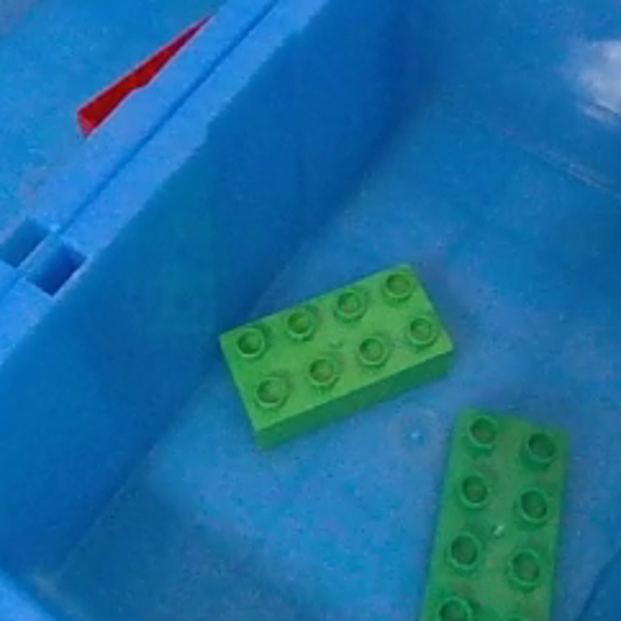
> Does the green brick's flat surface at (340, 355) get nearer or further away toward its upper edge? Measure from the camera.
Further away.
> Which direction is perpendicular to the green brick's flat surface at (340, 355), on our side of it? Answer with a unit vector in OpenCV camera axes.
(0.00, -0.37, -0.93)
